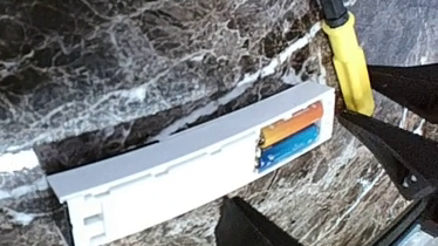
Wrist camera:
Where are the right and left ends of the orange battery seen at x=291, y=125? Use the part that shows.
x=323, y=108 and x=259, y=140
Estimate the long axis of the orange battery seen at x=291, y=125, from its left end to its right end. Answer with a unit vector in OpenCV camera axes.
[0.79, -0.28, 0.54]
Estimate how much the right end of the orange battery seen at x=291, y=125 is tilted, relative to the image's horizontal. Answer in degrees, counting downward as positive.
-26
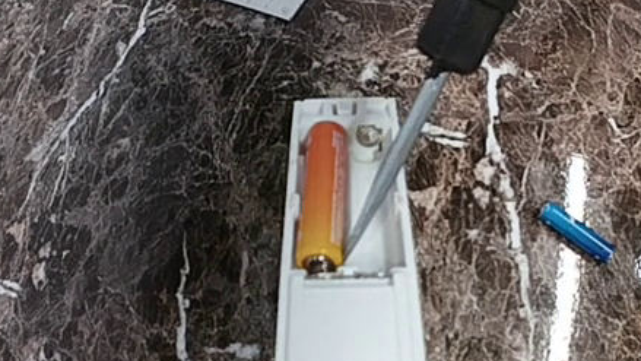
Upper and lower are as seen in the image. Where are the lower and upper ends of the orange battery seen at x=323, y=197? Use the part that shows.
x=321, y=273 and x=325, y=121
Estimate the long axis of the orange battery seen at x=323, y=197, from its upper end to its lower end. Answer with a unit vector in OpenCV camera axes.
[-0.03, 0.74, -0.68]
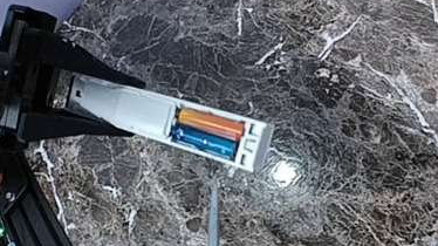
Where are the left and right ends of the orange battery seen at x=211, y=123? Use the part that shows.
x=178, y=114 and x=244, y=133
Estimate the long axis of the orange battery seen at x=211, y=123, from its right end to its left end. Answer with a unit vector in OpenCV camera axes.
[-0.89, -0.26, 0.36]
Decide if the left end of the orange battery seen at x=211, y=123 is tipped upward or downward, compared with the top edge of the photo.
Up
